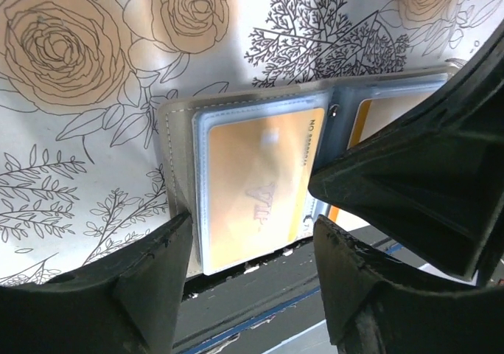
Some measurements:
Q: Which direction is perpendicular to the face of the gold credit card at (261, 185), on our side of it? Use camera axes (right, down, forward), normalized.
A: (0.42, 0.56, -0.72)
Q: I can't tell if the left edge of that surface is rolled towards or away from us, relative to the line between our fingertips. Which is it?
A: towards
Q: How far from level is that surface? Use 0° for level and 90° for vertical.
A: 2°
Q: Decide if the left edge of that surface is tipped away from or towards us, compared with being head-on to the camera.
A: towards
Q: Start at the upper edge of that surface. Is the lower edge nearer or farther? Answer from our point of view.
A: farther
